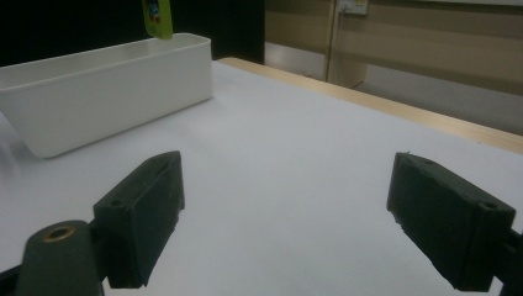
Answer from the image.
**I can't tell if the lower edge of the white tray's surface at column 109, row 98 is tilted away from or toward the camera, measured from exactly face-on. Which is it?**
Away

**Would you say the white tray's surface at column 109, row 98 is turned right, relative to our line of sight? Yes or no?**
Yes

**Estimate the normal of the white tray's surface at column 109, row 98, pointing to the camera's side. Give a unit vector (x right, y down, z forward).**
[0.68, 0.42, -0.61]

